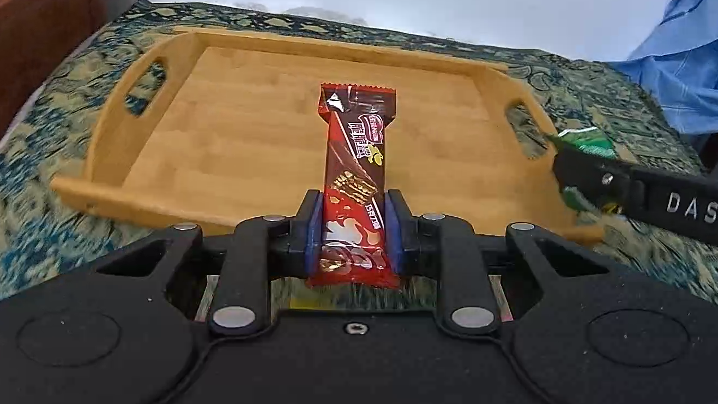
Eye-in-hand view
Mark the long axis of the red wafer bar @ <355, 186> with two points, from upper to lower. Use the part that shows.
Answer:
<357, 83> and <354, 287>
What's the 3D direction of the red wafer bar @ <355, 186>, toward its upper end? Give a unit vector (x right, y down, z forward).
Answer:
(0.01, -0.84, 0.54)
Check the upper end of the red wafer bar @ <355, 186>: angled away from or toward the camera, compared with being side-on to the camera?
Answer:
away
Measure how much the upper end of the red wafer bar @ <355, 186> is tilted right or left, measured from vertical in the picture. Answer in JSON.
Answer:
{"direction": "right", "degrees": 1}
